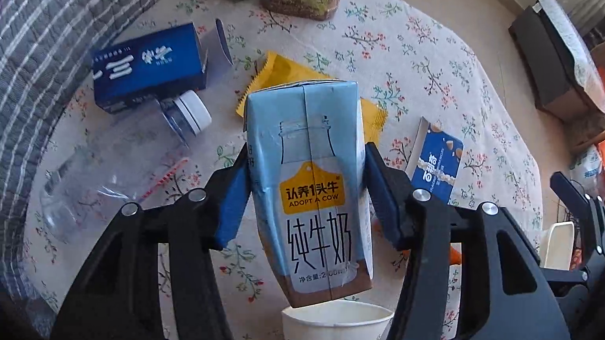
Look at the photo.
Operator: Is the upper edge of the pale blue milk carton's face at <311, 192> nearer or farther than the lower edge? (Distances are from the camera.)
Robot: nearer
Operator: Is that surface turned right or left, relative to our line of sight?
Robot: right
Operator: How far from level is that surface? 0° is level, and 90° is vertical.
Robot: 24 degrees
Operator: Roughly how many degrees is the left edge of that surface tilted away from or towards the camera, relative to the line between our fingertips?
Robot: 8 degrees towards
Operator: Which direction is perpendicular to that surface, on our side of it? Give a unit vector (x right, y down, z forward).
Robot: x=0.11, y=0.25, z=-0.96
